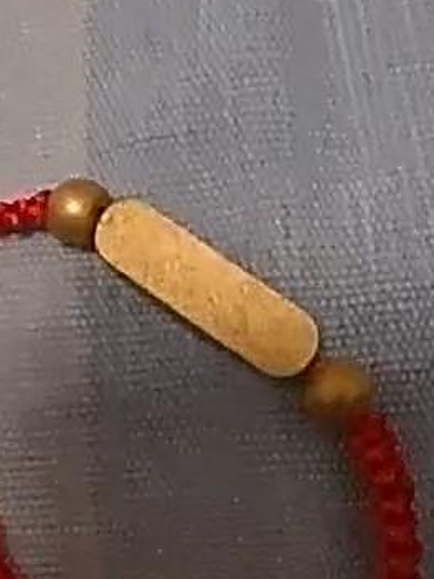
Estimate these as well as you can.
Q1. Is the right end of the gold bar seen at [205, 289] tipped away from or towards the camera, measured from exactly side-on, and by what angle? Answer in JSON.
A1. {"direction": "towards", "degrees": 11}

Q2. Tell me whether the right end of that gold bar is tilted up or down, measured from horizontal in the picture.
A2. down

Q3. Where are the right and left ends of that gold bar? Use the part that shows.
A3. [312, 361] and [99, 215]

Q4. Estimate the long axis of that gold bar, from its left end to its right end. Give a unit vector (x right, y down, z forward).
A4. x=0.81, y=0.56, z=-0.18

